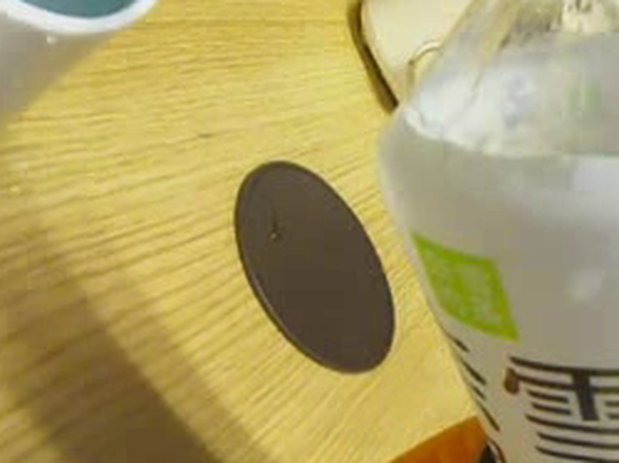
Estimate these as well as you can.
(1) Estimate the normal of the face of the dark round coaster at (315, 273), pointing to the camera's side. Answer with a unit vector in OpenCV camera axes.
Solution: [0.74, -0.39, -0.55]
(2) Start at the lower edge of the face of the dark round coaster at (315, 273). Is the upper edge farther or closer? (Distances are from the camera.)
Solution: farther
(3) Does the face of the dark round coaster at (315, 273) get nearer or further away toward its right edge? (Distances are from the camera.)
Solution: further away
